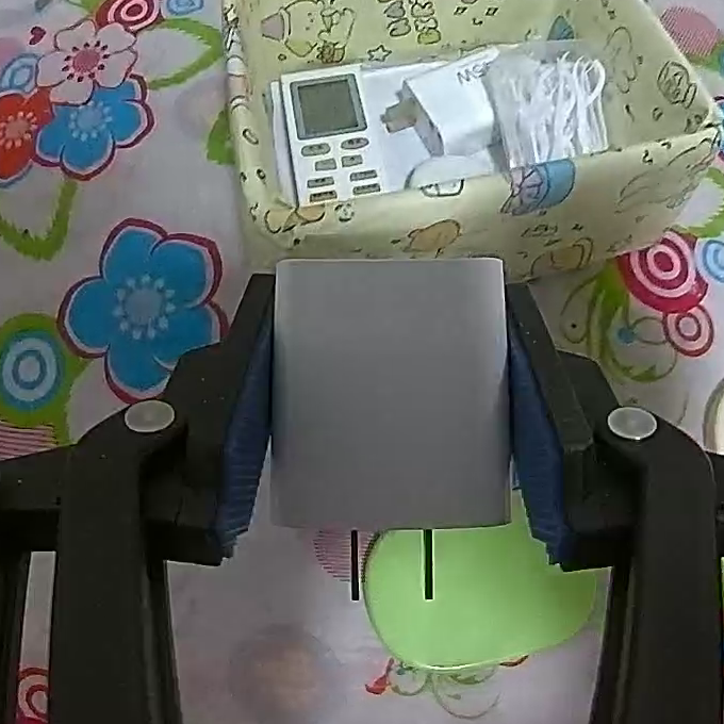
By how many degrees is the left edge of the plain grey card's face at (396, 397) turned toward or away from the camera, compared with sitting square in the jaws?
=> 2° away from the camera
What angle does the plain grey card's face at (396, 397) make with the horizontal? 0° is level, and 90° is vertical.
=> 16°
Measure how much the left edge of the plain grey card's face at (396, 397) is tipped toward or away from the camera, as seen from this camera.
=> 0°
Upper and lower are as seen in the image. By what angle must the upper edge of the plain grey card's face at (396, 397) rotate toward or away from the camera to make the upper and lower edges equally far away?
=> 0°
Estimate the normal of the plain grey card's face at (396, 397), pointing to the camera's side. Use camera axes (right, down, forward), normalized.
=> (-0.05, -0.06, -1.00)
